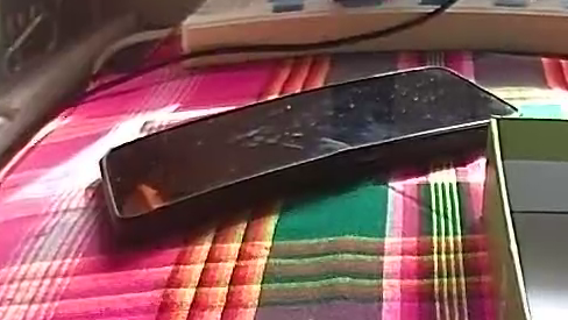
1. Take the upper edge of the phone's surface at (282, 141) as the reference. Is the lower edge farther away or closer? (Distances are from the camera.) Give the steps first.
Normal (right, down, forward): (-0.11, -0.90, -0.43)
Result: Closer.
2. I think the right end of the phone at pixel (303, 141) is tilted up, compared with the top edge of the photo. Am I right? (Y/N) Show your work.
Ends: right (510, 97); left (103, 208)
Result: Y
